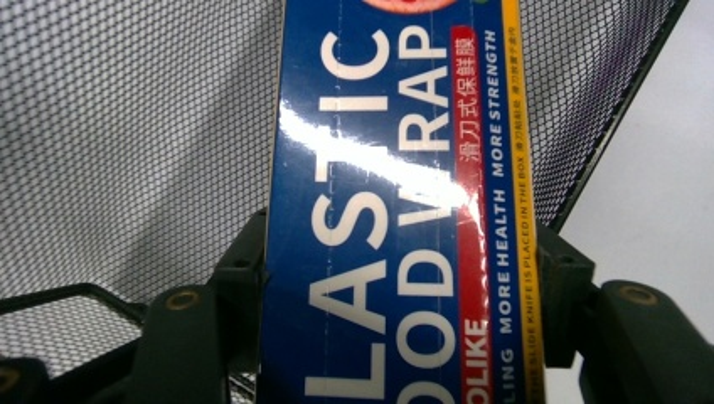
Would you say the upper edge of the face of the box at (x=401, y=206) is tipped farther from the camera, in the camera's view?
Yes
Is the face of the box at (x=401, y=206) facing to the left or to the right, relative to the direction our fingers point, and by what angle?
Left by 7 degrees
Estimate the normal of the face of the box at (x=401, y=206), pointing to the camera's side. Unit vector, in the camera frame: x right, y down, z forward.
(-0.10, -0.18, -0.98)
